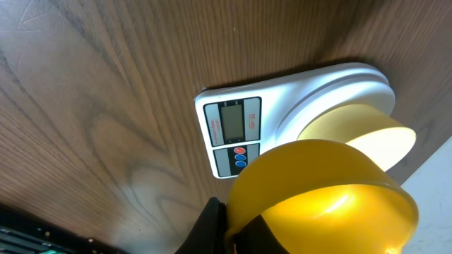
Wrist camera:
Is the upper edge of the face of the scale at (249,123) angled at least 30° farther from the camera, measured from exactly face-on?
No.
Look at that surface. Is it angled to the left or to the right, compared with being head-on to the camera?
Right.
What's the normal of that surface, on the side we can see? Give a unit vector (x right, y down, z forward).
(0.13, 0.74, -0.65)
